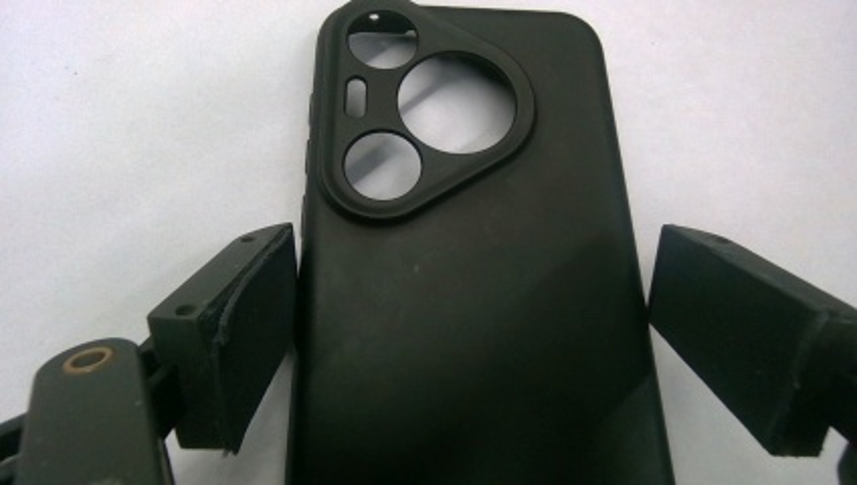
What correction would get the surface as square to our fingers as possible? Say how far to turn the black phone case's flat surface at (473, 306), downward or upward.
turn it down by 35 degrees
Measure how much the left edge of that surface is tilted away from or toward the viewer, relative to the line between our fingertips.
toward by 3 degrees
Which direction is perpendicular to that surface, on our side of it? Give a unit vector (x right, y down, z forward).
(0.05, -0.28, -0.96)
